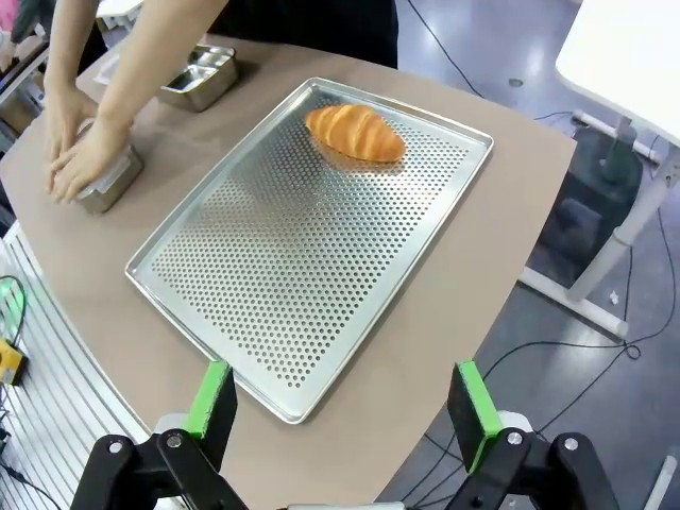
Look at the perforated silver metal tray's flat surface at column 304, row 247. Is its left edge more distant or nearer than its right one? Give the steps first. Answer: Normal (right, down, forward): x=-0.17, y=-0.48, z=-0.86
Result: more distant
